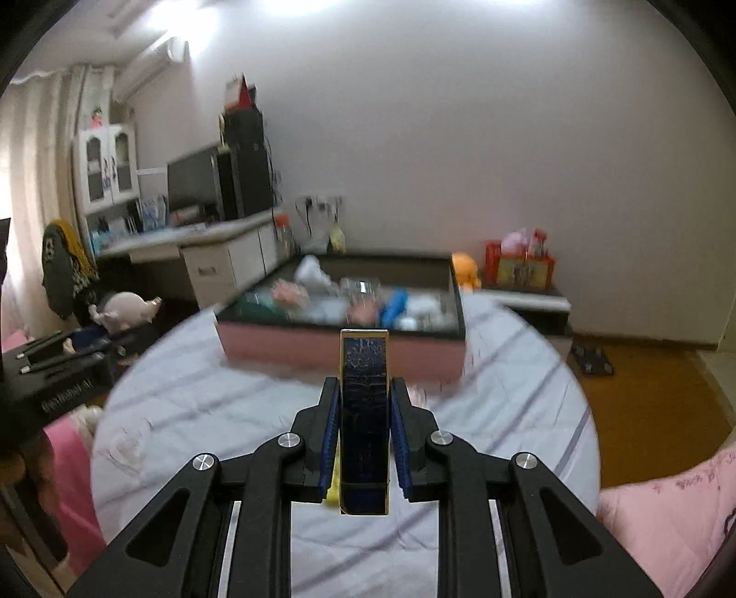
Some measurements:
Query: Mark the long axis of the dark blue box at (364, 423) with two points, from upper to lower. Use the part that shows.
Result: (365, 329) and (364, 515)
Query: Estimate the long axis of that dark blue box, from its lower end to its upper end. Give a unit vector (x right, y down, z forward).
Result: (0.00, -0.91, 0.42)
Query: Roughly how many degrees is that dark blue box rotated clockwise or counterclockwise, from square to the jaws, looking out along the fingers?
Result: 0°
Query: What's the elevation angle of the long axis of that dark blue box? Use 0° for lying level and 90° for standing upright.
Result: 39°
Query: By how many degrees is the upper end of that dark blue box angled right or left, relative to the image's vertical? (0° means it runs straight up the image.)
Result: 0°
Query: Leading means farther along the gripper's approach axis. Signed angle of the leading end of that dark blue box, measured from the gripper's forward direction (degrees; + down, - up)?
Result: -53
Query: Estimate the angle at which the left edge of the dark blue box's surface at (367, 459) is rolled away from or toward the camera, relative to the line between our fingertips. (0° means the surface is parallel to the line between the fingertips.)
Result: away by 2°
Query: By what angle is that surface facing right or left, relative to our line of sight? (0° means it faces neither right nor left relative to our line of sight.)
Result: left by 1°
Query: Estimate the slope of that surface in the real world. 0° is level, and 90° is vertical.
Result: 41°
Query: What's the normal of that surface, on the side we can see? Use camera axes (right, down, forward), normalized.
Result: (-0.01, -0.39, -0.92)
